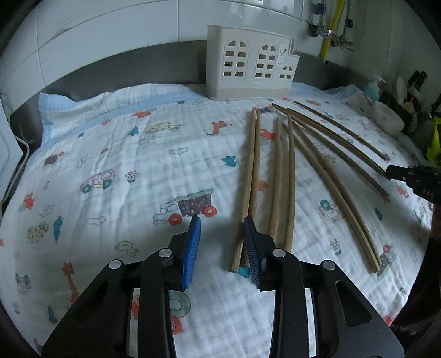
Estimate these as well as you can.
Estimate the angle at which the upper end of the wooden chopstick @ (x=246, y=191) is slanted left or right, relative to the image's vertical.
7 degrees right.
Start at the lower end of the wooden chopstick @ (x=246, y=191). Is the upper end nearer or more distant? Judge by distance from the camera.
More distant.
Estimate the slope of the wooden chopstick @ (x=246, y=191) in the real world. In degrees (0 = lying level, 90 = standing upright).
1 degree.
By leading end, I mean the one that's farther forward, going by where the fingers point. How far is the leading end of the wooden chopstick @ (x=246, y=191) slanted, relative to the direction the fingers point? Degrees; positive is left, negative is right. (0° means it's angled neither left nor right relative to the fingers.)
-13
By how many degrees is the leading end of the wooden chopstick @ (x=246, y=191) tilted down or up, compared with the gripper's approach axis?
34 degrees up.
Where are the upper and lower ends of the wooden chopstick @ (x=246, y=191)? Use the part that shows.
(x=254, y=109) and (x=234, y=272)
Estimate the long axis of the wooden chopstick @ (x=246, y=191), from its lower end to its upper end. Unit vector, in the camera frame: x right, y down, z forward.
(0.19, -0.75, 0.63)
